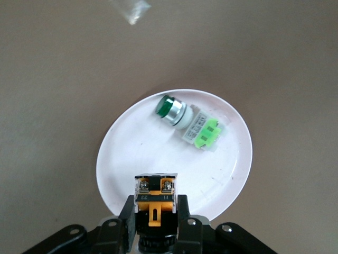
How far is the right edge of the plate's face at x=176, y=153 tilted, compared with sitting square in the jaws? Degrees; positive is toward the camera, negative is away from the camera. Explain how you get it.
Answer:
Normal (right, down, forward): x=0.21, y=0.32, z=-0.92
Line between the fingertips: x=1.00, y=-0.02, z=-0.01
Result: -12
